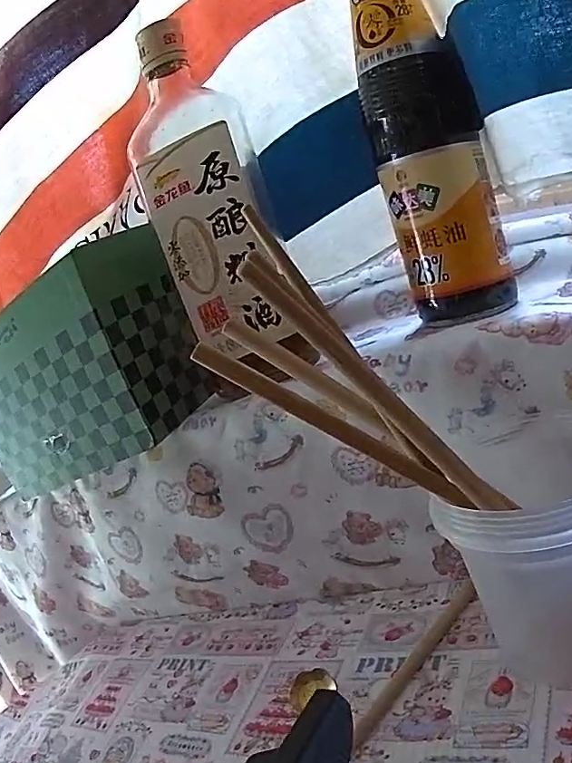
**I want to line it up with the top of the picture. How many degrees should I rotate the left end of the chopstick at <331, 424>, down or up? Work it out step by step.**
Ends: left <194, 348>; right <469, 503>
Result: turn it 29 degrees down

